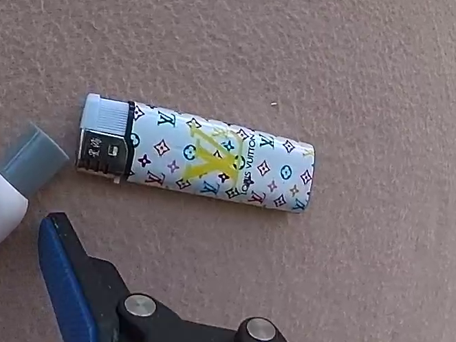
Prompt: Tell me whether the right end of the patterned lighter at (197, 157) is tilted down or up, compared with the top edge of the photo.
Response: down

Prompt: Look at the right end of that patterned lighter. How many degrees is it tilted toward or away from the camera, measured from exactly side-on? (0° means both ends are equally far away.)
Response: 20 degrees away from the camera

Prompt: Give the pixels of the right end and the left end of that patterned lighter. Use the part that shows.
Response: (312, 187) and (79, 128)

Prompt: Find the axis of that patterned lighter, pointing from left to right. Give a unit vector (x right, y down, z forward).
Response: [0.89, 0.22, 0.39]

